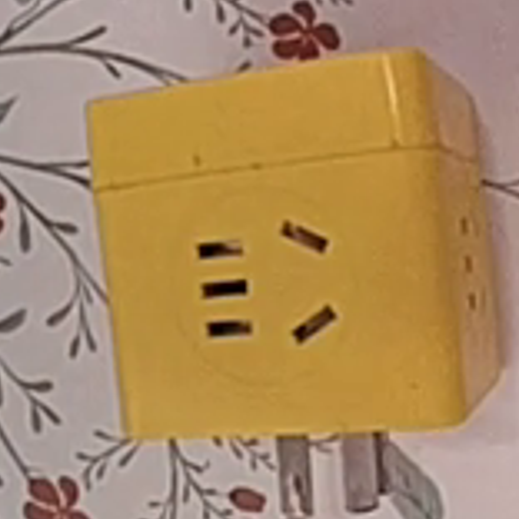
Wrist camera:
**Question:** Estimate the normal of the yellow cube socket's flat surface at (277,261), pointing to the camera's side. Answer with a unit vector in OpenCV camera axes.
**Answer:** (-0.31, 0.04, -0.95)

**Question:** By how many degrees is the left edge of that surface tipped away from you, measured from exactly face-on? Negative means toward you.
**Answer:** 17

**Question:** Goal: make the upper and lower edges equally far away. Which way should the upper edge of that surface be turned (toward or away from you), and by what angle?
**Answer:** turn it 2° away from me

